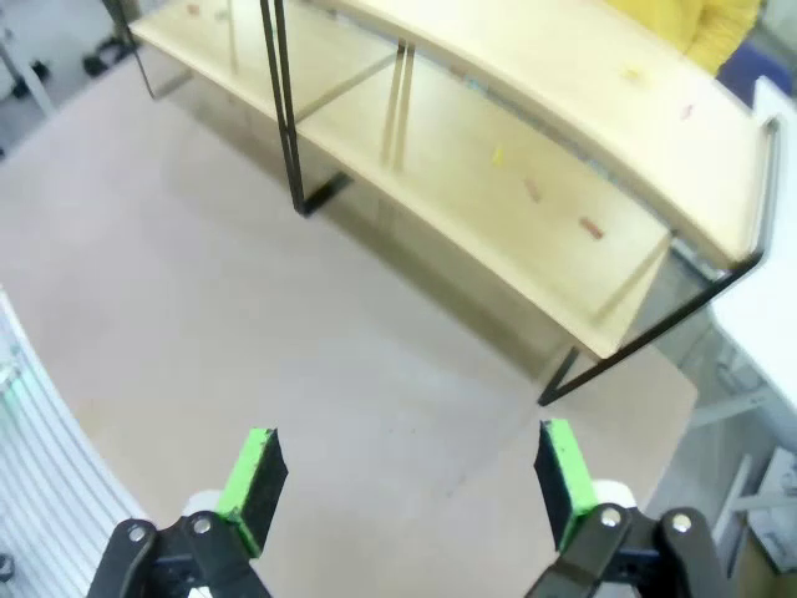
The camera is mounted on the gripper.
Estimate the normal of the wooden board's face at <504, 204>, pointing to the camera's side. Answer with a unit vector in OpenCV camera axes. (0.08, -0.40, -0.91)
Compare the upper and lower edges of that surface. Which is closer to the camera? Lower
